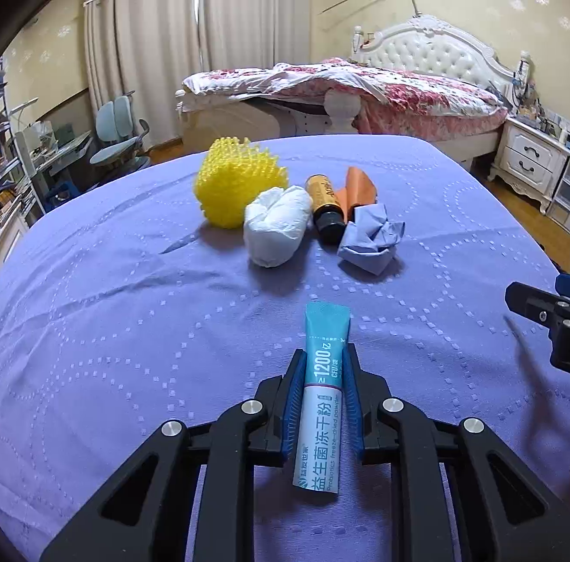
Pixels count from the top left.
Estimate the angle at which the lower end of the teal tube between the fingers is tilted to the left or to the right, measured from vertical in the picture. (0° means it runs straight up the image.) 4° to the left
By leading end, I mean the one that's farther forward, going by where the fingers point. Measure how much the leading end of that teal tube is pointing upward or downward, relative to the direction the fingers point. 32° upward
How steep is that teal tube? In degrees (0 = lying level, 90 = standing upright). 3°
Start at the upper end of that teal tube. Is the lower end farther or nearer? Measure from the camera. Nearer
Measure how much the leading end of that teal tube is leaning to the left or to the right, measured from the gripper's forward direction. 5° to the right
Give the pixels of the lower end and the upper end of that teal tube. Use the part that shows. [316, 492] and [329, 302]
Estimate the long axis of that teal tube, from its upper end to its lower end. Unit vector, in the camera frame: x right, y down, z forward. x=-0.16, y=0.71, z=-0.69
